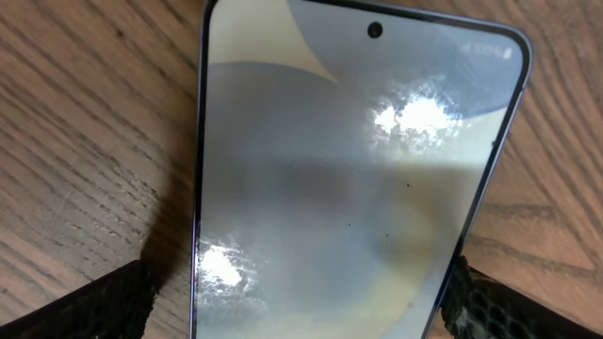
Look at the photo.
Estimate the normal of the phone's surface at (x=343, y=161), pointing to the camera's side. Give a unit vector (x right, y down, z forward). (0.02, 0.33, -0.94)
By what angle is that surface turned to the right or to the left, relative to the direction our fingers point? 2° to the right
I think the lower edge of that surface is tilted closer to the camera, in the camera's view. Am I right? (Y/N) N
